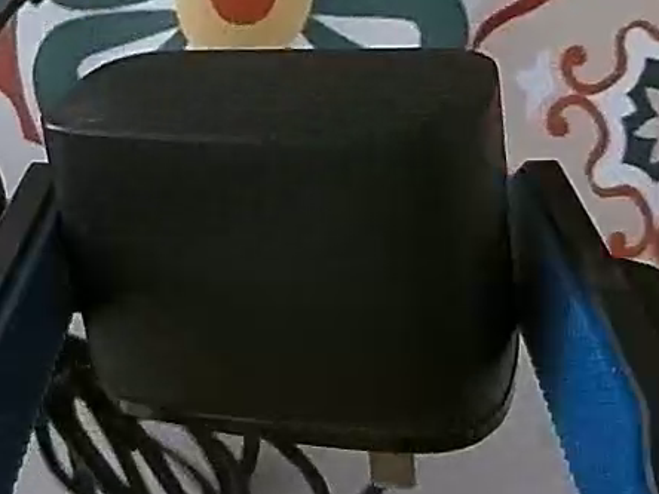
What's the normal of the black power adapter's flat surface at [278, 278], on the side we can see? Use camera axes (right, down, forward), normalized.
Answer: (-0.21, 0.43, -0.88)
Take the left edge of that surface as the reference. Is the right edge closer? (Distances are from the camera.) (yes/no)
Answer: yes
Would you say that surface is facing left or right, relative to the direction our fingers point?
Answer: left
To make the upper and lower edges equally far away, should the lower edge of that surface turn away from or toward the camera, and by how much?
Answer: turn it 29 degrees toward the camera
